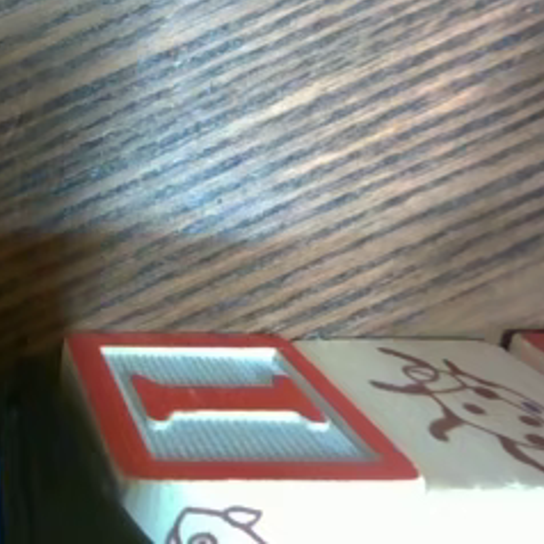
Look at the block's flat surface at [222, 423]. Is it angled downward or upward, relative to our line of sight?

up

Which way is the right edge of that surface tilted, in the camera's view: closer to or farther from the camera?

farther

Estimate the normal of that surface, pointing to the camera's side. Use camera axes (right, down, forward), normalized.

[0.15, -0.92, -0.36]

